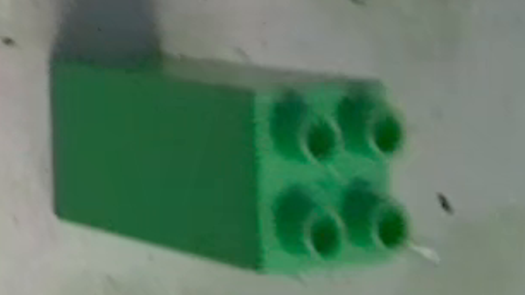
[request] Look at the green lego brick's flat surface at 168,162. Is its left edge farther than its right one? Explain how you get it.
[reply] Normal (right, down, forward): x=-0.49, y=0.05, z=-0.87
Result: Yes
